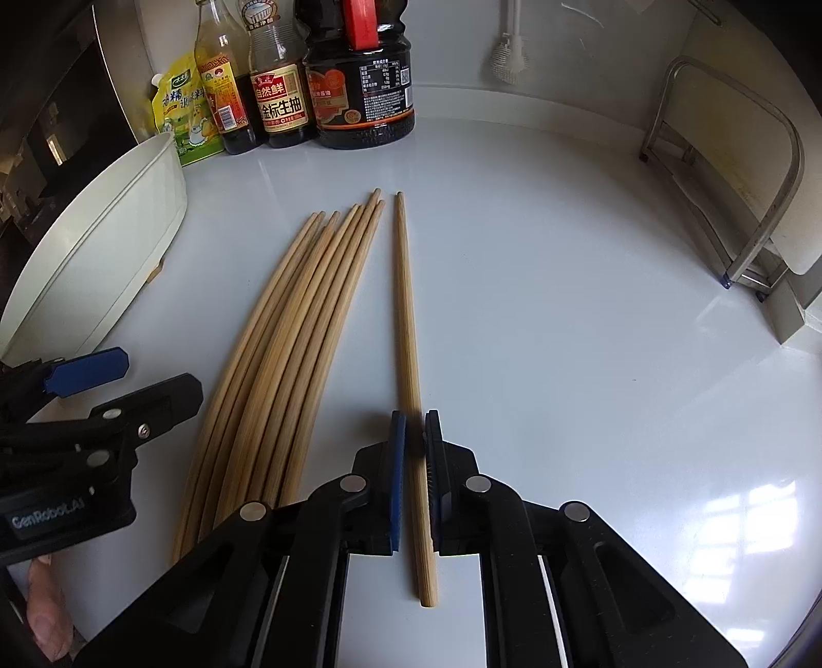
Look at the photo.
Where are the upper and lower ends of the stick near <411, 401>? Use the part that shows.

<397, 192> and <427, 607>

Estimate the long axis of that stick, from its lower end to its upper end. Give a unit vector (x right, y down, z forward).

[-0.06, -0.85, 0.51]

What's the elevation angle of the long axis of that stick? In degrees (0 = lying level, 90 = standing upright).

1 deg

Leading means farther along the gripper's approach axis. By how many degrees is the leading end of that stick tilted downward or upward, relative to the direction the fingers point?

47 deg up

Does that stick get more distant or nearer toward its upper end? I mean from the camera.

more distant

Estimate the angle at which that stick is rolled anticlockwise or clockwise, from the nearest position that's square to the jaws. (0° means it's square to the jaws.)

5 deg anticlockwise

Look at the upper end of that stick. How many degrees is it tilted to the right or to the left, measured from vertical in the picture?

4 deg left

